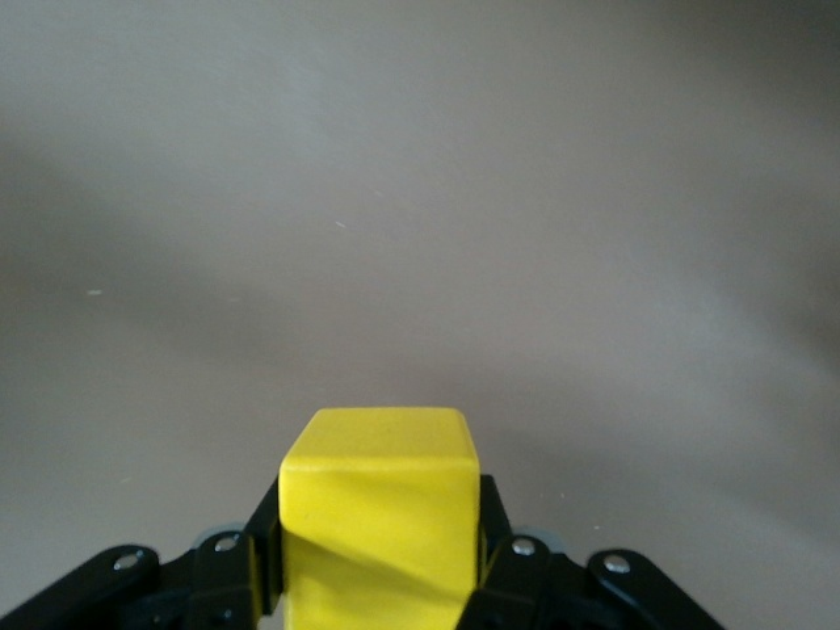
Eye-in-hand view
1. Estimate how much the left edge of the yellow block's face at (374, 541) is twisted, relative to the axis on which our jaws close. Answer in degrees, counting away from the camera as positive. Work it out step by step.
Normal (right, down, forward): [0.02, 0.06, -1.00]
Line between the fingertips: [1.00, -0.01, 0.00]
Result: -1
